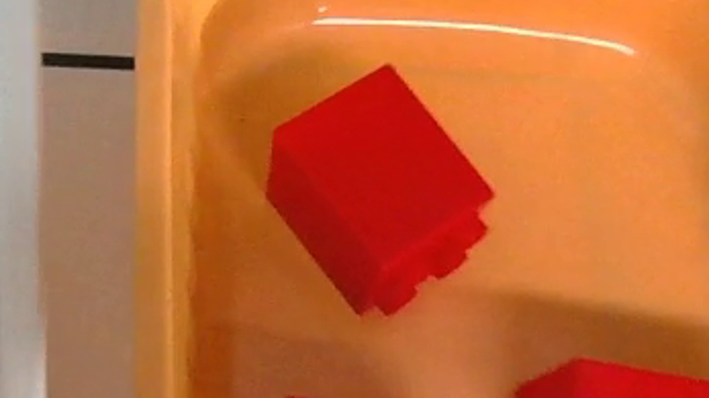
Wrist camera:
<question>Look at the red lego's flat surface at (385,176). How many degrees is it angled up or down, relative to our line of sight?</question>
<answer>22 degrees up.</answer>
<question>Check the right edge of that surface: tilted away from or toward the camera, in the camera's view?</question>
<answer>Away.</answer>
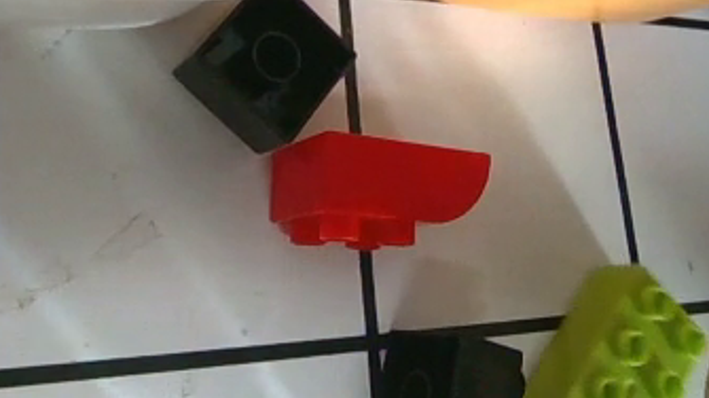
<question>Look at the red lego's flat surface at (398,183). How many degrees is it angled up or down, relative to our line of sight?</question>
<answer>9 degrees up.</answer>
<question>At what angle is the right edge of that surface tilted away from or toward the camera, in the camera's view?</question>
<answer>32 degrees away.</answer>
